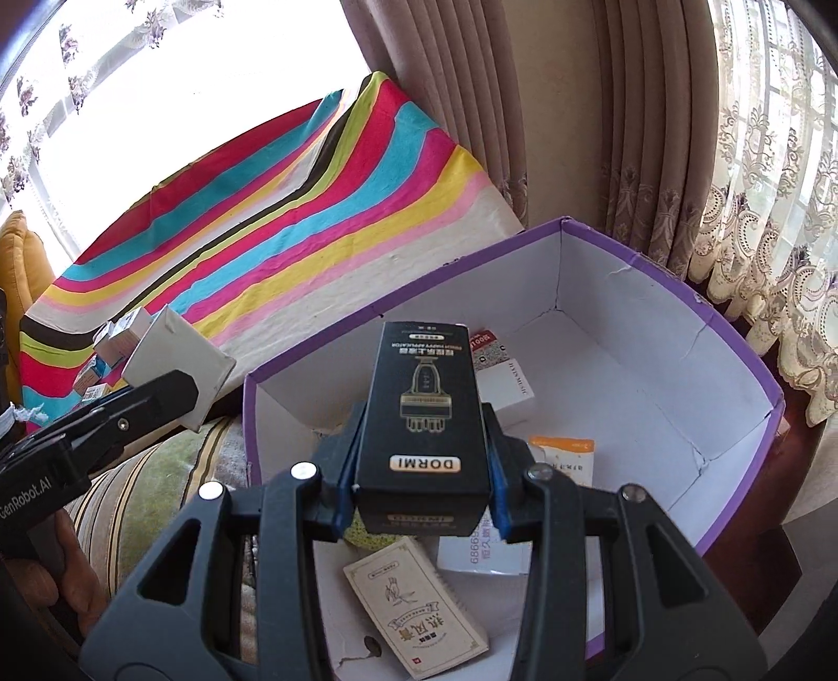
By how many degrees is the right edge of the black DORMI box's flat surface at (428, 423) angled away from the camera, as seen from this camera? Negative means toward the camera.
4
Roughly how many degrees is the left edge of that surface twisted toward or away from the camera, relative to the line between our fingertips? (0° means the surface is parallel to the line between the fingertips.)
Toward by 3 deg.
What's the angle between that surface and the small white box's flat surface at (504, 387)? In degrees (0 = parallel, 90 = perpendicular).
23 deg.
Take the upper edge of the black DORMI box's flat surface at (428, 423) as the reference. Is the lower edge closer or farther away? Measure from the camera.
Closer.
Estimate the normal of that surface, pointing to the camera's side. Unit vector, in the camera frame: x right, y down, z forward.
x=0.04, y=-0.81, z=-0.58
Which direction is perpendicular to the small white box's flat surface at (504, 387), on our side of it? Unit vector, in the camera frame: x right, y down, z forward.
x=-0.26, y=-0.61, z=-0.75
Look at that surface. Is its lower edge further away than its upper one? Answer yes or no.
No.
